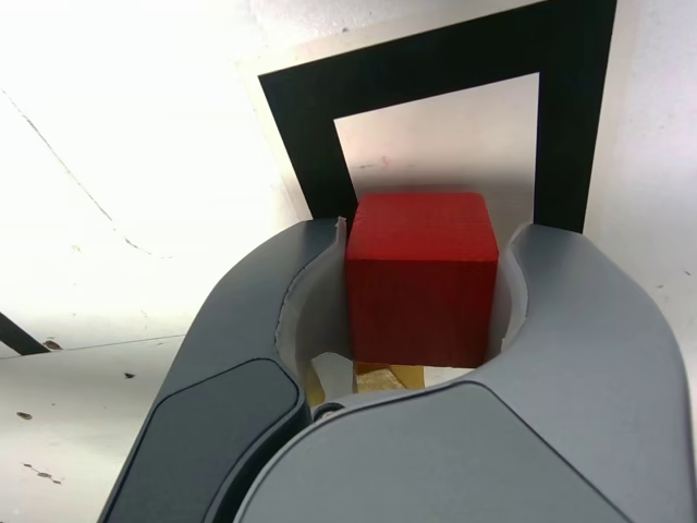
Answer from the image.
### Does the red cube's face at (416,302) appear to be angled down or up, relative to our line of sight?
down

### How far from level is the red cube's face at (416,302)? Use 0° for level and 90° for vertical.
18 degrees

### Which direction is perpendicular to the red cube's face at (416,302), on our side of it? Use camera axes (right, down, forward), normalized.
[-0.16, 0.44, -0.88]

